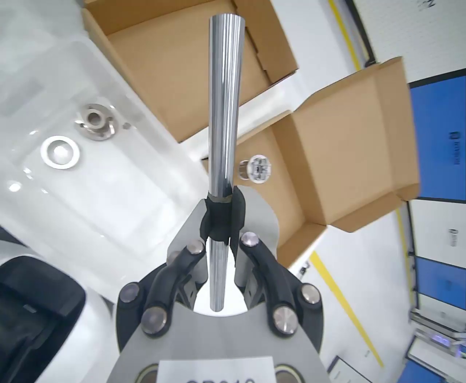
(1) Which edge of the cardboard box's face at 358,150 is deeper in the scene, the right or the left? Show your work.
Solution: Normal (right, down, forward): [0.10, 0.40, -0.91]
Result: the right edge
